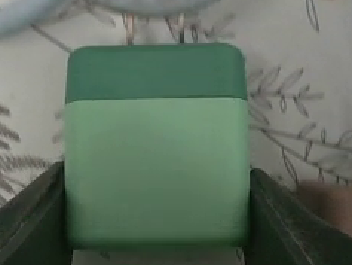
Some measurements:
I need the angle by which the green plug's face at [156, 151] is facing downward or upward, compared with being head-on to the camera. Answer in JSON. {"direction": "up", "degrees": 3}
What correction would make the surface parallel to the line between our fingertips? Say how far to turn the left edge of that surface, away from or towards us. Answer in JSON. {"turn": "none", "degrees": 0}
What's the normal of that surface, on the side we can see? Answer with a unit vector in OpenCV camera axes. (0.01, -0.08, -1.00)
